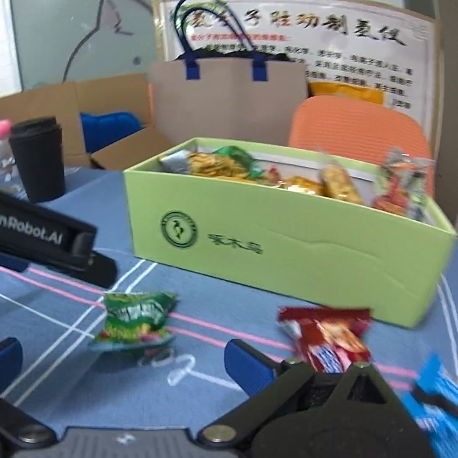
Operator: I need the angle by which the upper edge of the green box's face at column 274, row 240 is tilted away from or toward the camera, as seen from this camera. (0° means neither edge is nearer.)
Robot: toward by 27°
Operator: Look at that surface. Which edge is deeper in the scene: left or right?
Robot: left
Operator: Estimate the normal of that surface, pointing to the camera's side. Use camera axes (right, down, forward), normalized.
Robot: x=-0.31, y=0.42, z=-0.85
